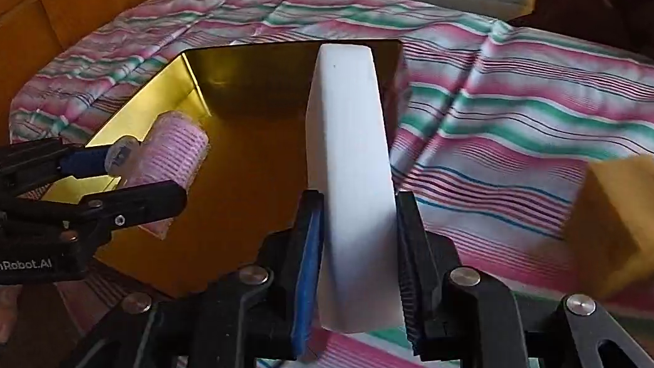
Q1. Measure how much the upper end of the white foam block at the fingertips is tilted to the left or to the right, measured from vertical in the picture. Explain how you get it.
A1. Ends: upper (341, 42); lower (367, 333)
Result: left by 5 deg

